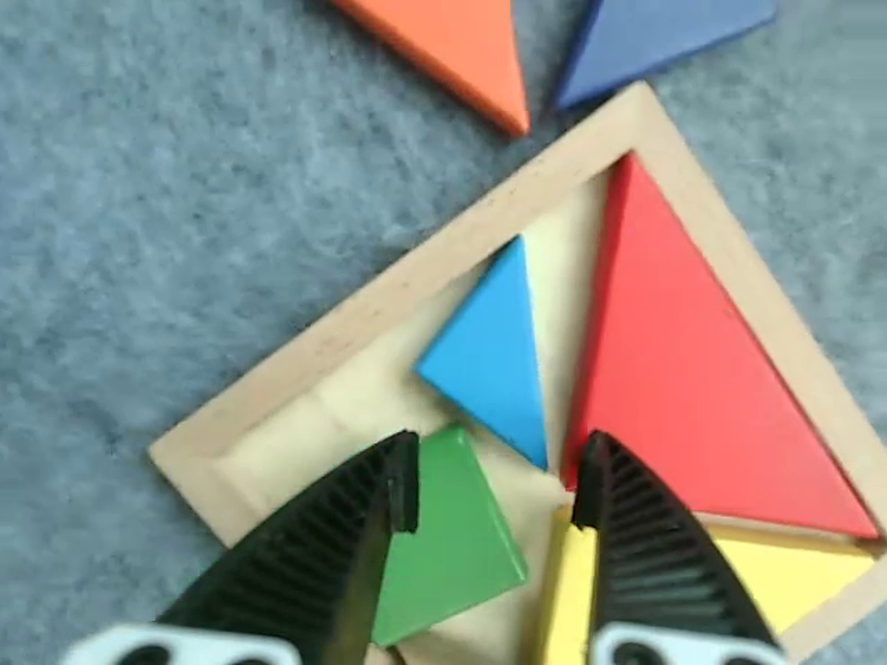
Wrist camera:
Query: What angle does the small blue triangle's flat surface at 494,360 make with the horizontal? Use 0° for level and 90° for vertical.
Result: 1 degree
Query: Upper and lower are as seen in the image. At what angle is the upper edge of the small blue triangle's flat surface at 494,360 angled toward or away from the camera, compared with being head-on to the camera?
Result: 8 degrees toward
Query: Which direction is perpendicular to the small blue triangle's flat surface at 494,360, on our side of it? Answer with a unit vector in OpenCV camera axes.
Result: (0.05, 0.09, -1.00)
